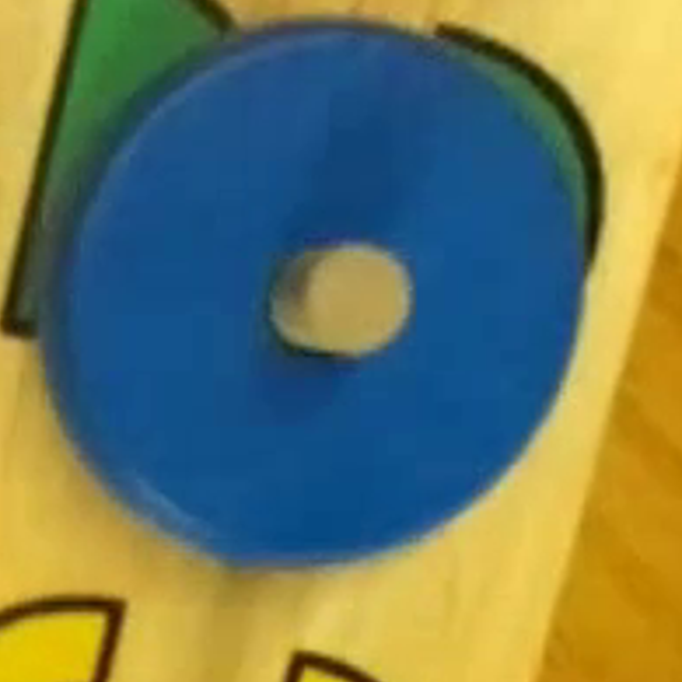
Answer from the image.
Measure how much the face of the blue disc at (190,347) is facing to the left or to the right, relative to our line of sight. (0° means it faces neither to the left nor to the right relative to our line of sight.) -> to the right by 13°
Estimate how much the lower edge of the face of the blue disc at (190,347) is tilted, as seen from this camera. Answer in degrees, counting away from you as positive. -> 5
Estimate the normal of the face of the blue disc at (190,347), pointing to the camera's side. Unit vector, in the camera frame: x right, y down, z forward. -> x=0.28, y=0.08, z=-0.96
